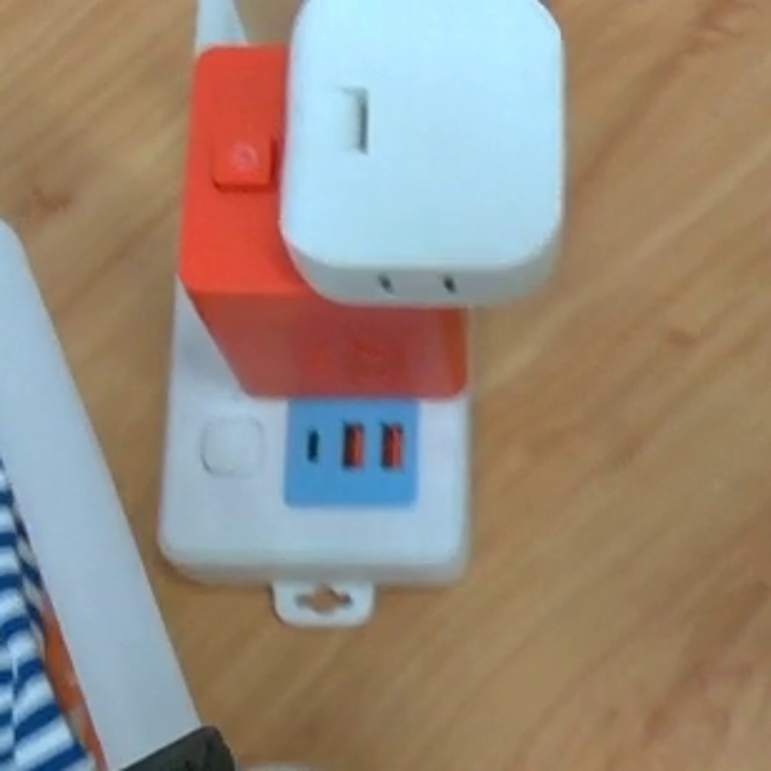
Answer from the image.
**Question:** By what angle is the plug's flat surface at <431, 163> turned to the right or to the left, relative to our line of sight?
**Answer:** Left by 5°.

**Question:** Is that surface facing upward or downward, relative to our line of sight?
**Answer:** Up.

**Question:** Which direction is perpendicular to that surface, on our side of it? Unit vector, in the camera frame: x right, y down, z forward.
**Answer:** x=-0.12, y=-0.36, z=-0.93

